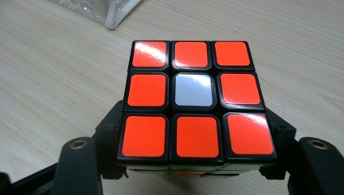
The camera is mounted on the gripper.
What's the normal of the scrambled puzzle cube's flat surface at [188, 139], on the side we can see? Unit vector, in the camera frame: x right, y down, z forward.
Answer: (0.00, -0.50, -0.87)
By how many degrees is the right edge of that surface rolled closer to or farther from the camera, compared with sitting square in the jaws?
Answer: 1 degree closer
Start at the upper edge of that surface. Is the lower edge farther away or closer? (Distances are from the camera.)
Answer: closer
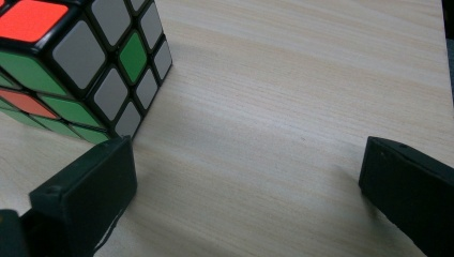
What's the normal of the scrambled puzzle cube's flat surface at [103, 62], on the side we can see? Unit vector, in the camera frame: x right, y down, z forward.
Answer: (0.97, 0.21, -0.14)
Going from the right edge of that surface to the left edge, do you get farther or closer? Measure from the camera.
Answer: closer
